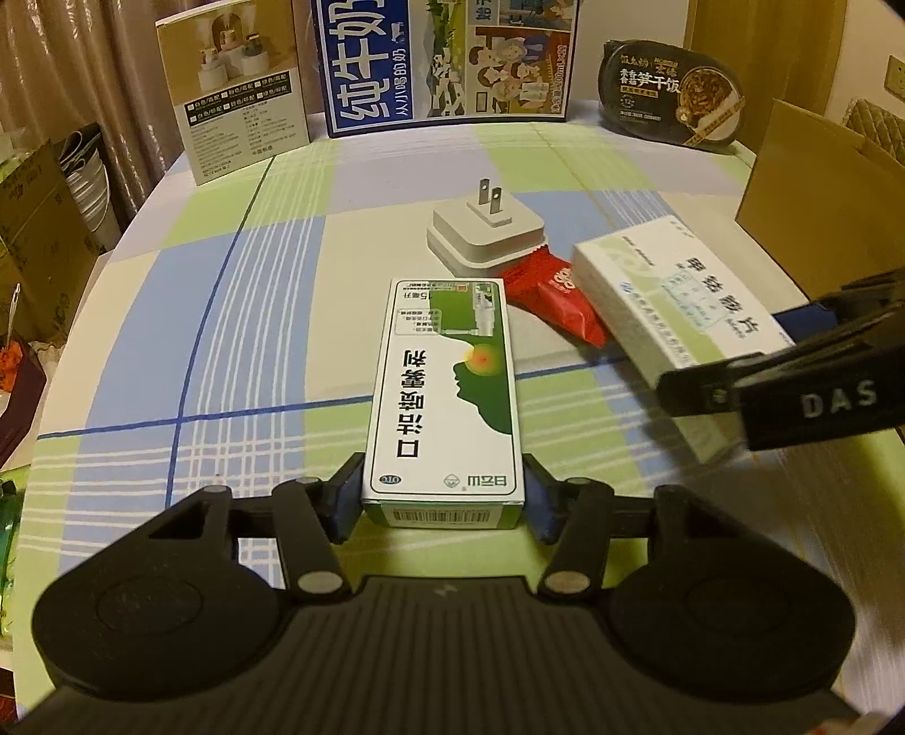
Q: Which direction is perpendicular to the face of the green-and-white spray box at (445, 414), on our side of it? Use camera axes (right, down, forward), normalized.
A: (0.01, -0.60, -0.80)
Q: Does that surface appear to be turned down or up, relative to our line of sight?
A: up
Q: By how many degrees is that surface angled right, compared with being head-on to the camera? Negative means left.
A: 0
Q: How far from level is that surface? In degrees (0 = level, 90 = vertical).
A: 0°
